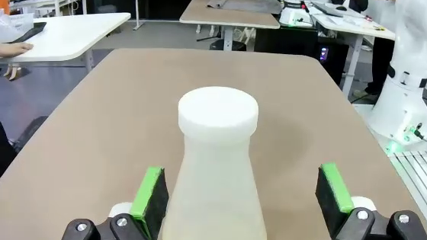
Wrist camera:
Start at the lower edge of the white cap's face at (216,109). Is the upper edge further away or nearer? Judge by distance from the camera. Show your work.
Normal (right, down, forward): (0.01, -0.83, -0.57)
Result: Further away
